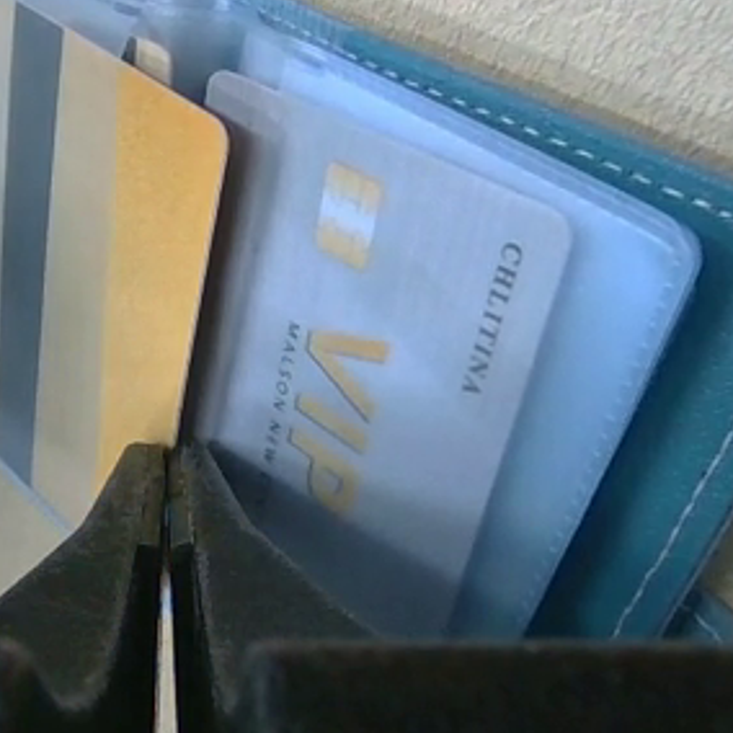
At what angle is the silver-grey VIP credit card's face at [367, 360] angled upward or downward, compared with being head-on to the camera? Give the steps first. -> Normal (right, down, forward): x=-0.61, y=0.26, z=-0.75
Result: 18 degrees downward
